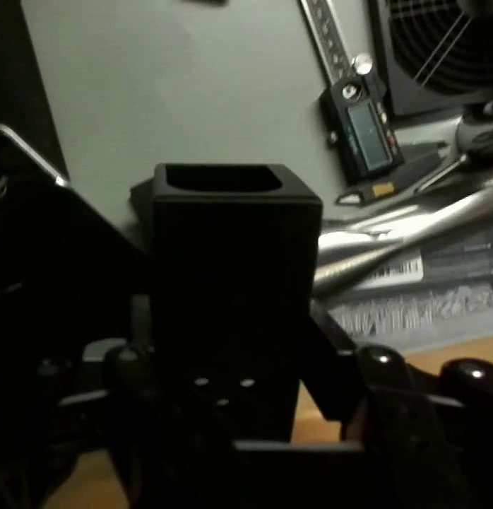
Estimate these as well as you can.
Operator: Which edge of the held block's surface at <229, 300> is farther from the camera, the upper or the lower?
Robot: Lower
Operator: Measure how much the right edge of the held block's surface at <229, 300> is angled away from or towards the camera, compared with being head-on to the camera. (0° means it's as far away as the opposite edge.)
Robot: Away by 12 degrees
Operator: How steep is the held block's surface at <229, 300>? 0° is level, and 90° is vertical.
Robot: 18 degrees
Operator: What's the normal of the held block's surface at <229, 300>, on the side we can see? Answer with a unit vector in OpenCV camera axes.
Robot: [0.22, 0.31, -0.93]
